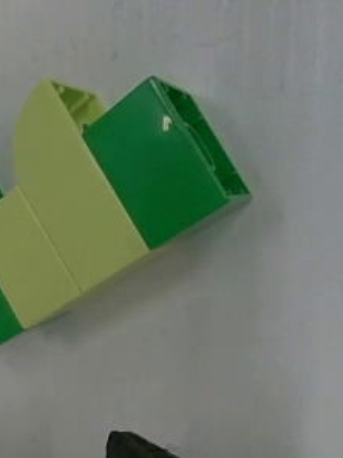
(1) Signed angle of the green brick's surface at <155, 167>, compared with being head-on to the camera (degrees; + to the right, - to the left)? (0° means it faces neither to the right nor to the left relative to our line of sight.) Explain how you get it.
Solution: Normal (right, down, forward): (-0.24, 0.06, -0.97)
Result: -15
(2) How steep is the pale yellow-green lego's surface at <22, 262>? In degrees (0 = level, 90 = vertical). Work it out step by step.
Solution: Normal (right, down, forward): (-0.25, 0.06, -0.97)
Up: (-0.24, 0.05, -0.97)
Result: 1 deg
